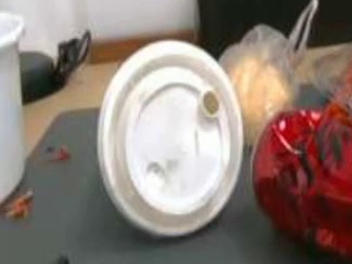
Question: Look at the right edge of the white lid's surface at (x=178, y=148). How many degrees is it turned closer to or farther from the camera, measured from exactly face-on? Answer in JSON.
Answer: {"direction": "farther", "degrees": 10}

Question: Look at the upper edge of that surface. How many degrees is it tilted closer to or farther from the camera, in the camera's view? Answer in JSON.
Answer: {"direction": "closer", "degrees": 2}

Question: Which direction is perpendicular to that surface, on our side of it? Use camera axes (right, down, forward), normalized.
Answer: (0.17, 0.01, -0.98)

